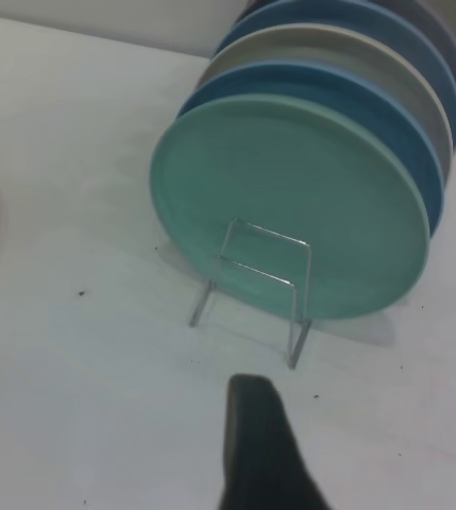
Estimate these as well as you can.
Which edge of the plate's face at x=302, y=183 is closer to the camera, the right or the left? the right edge
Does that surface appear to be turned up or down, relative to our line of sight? down
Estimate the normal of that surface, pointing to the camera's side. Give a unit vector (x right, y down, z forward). [-0.40, 0.73, -0.55]
